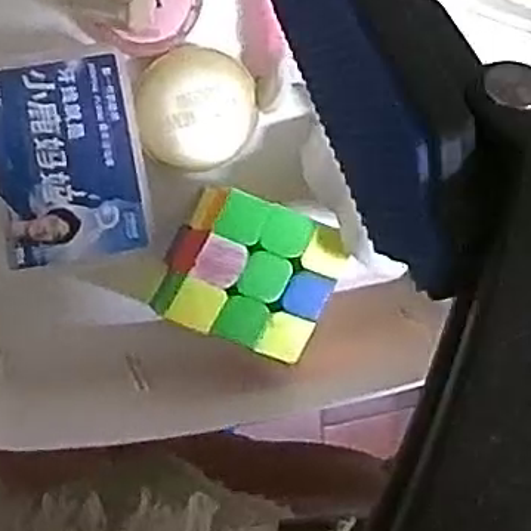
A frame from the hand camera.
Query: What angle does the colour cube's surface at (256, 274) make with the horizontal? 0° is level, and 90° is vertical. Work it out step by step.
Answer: Normal (right, down, forward): (0.28, 0.10, -0.96)
Up: (0.27, 0.11, -0.96)
Result: 1°
